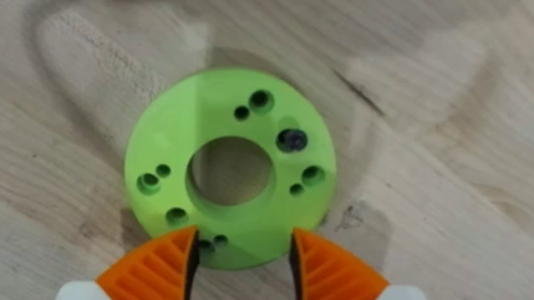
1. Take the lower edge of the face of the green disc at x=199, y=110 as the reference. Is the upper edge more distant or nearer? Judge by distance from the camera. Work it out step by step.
Normal (right, down, forward): (0.10, 0.28, -0.96)
Result: nearer
